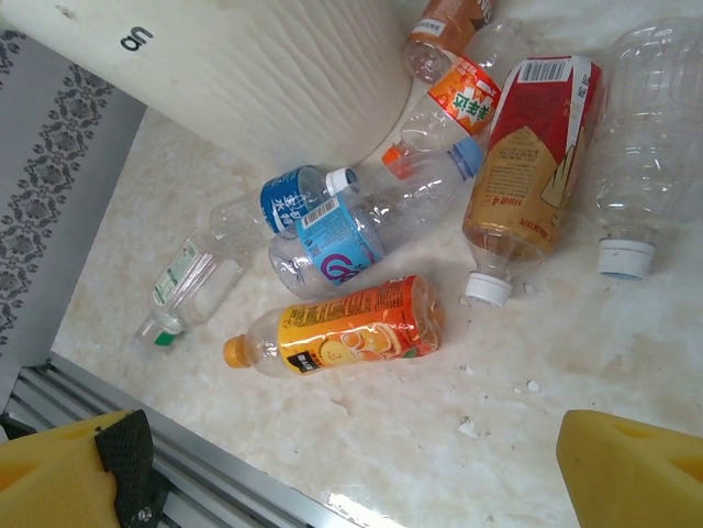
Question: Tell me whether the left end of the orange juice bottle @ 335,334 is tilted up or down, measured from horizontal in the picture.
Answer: down

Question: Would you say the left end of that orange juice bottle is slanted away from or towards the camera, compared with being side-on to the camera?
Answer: away

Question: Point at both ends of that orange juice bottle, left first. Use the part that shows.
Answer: 224,358 and 443,311

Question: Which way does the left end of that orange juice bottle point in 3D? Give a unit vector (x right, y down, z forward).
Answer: x=-0.85, y=0.25, z=0.46

